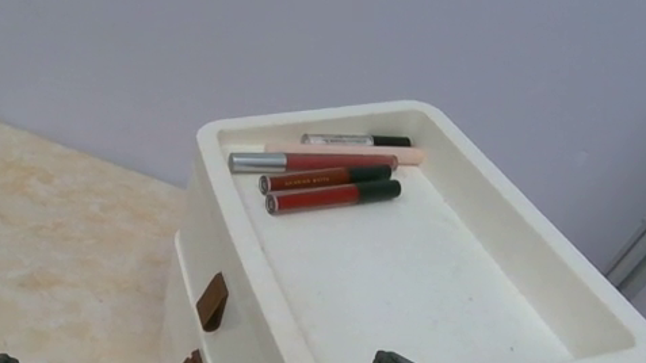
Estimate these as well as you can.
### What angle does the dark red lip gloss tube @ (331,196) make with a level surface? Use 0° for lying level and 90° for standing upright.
2°

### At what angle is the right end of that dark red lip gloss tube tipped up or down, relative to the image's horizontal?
7° up

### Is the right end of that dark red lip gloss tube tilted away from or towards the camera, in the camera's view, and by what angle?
33° away

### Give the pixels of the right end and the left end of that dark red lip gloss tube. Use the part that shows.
(400,188) and (265,205)

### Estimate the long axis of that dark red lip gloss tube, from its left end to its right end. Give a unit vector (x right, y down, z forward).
(0.84, -0.09, 0.53)

